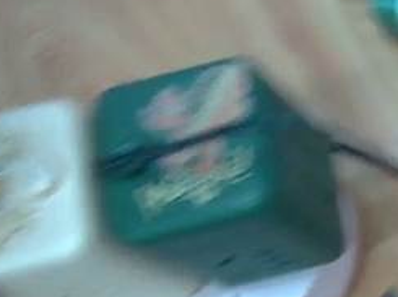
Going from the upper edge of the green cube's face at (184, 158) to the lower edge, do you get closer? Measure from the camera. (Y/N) Y
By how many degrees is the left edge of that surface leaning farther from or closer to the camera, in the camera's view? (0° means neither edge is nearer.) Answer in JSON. {"direction": "farther", "degrees": 37}
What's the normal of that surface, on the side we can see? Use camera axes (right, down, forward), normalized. x=-0.55, y=-0.34, z=-0.76
